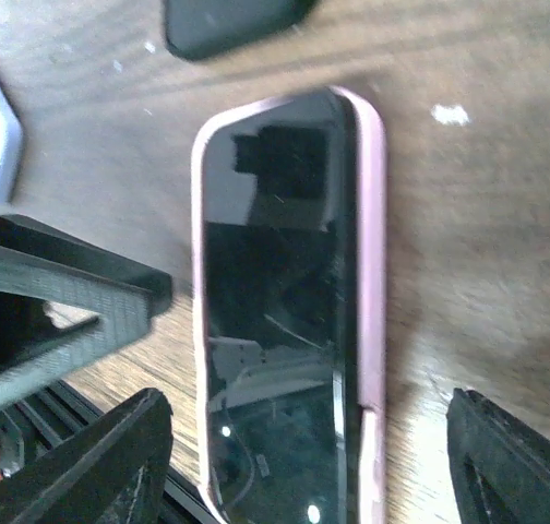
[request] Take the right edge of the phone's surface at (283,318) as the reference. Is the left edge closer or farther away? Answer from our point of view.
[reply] farther away
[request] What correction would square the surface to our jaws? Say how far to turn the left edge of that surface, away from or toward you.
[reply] turn it 42° toward me
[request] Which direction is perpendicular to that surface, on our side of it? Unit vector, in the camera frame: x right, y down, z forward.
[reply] x=-0.72, y=0.03, z=-0.69
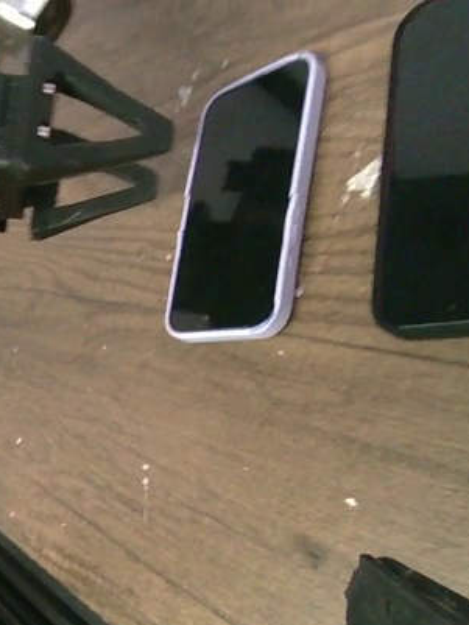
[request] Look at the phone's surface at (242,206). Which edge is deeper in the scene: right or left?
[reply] left
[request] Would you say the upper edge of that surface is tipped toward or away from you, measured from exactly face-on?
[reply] away
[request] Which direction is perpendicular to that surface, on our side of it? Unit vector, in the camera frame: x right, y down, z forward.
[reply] x=-0.61, y=-0.30, z=-0.73
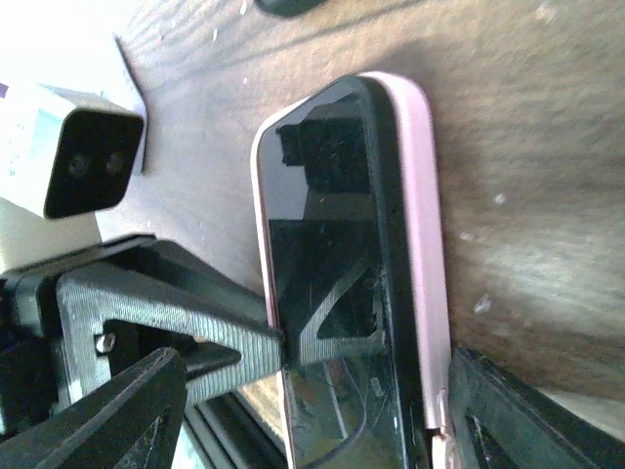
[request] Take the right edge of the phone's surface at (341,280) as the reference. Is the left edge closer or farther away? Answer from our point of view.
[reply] farther away
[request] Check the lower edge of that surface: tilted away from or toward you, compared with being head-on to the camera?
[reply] away
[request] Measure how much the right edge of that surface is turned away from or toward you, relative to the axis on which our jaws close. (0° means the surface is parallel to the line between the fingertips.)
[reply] 57° toward
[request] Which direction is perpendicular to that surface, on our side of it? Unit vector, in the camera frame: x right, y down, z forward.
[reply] x=-0.84, y=0.14, z=-0.52
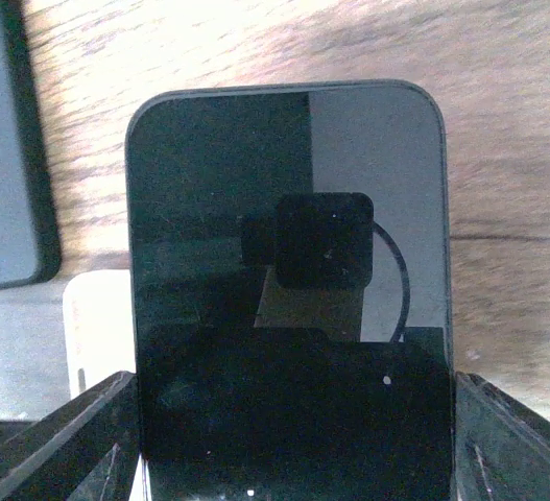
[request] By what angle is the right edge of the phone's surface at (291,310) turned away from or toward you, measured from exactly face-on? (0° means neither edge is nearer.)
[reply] 3° toward
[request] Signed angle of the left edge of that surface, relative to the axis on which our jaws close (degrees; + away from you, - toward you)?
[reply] 2
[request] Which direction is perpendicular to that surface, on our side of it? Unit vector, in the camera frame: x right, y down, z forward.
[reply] x=-0.09, y=0.07, z=-0.99
